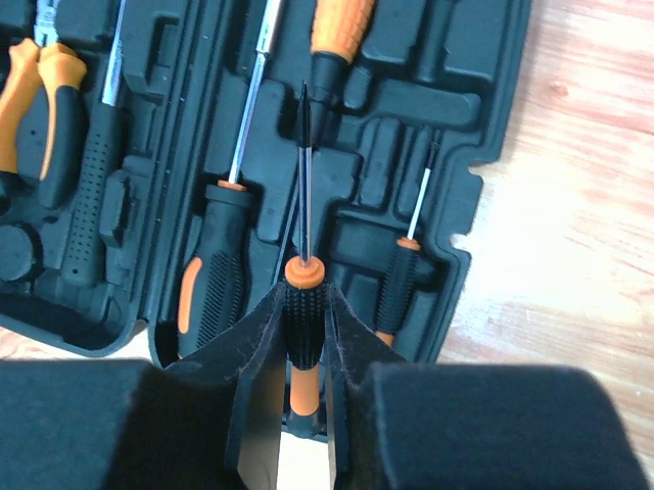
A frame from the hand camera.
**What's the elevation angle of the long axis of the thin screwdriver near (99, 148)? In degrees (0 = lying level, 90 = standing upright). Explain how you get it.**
Ends: lower (75, 286); upper (126, 0)
Axis, upper to lower (right, down, forward): x=-0.21, y=0.97, z=0.07
Up: x=-0.17, y=0.06, z=-0.98
Result: 2°

